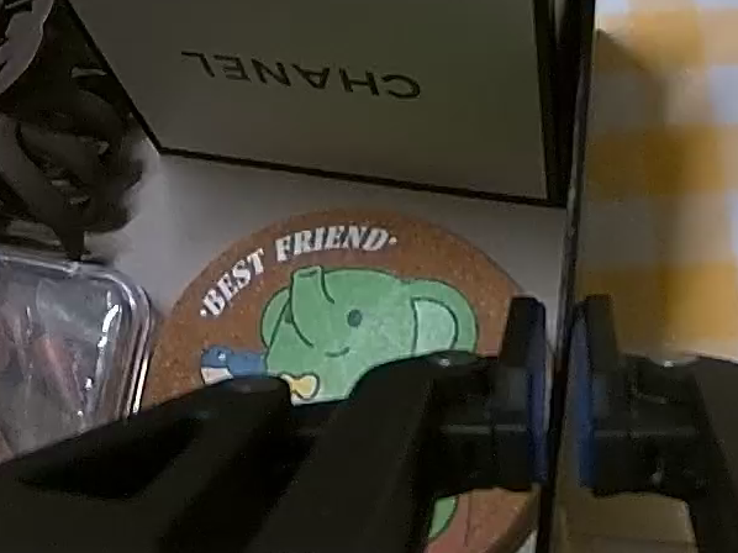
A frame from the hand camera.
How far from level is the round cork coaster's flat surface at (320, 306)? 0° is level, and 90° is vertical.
4°.
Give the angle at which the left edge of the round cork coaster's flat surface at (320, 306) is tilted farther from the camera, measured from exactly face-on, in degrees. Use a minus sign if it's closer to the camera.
16
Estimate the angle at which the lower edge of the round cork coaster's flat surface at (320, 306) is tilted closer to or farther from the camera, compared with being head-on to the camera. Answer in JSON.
{"direction": "closer", "degrees": 20}
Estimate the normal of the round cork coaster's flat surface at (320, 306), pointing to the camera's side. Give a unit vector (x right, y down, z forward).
(-0.21, -0.36, -0.91)
